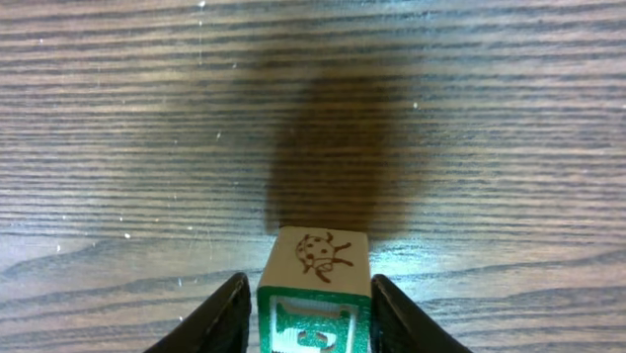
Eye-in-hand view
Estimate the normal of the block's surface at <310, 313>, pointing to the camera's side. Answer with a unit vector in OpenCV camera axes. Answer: [-0.09, 0.27, -0.96]
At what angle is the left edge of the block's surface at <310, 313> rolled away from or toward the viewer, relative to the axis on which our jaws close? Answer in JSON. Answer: {"direction": "away", "degrees": 6}
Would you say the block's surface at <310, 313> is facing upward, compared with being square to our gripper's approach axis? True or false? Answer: True
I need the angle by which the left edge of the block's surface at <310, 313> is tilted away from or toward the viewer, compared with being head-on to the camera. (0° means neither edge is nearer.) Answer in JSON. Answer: {"direction": "away", "degrees": 8}
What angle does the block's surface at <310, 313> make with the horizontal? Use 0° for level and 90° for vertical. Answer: 5 degrees
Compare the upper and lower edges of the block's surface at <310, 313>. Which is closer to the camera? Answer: Upper
